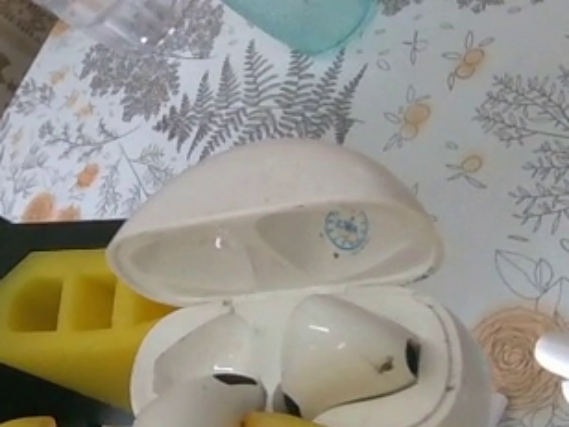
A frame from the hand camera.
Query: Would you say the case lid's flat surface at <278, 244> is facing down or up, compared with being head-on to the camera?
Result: down
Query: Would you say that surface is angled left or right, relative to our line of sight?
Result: left
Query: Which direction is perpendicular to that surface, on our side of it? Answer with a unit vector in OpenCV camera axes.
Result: (-0.15, 0.70, -0.70)
